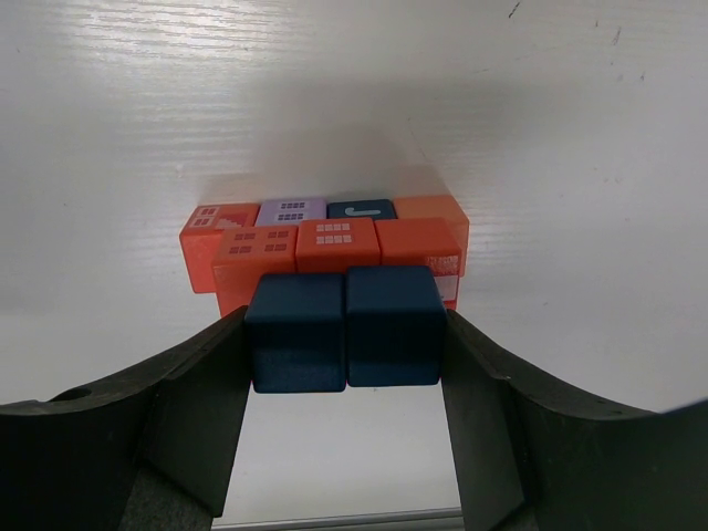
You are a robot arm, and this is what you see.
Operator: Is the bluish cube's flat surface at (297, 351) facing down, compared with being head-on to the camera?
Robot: Yep.
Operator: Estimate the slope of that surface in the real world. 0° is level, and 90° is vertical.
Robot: 7°.
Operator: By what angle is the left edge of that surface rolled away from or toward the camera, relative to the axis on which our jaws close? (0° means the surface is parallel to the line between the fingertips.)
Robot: 3° toward the camera.
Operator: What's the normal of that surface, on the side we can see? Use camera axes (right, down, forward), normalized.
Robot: (0.02, 0.40, -0.92)
